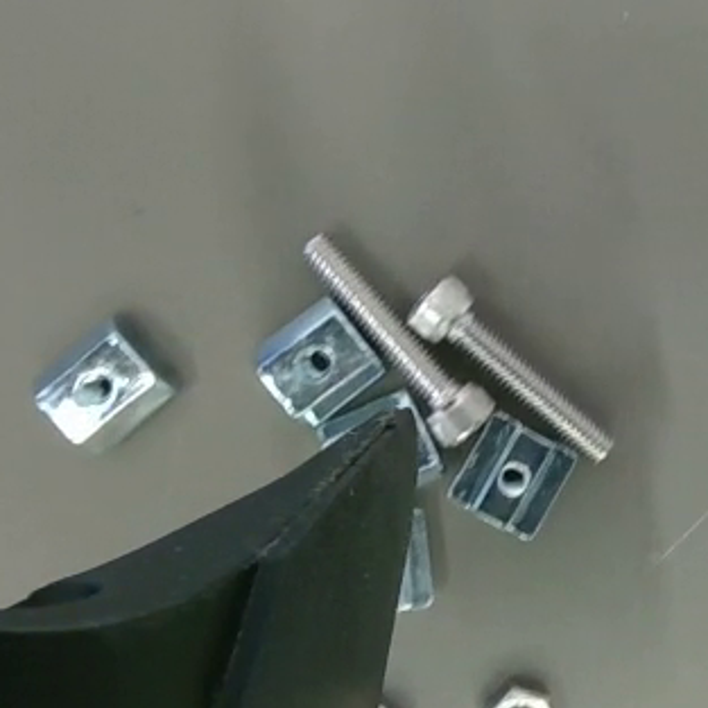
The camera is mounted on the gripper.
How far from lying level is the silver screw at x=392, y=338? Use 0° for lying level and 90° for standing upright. 2°.
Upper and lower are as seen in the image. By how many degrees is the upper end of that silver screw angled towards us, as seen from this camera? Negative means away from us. -3
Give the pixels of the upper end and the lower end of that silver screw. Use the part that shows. x=308, y=242 and x=474, y=432
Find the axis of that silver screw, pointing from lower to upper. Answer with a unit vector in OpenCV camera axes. x=-0.65, y=-0.76, z=0.06
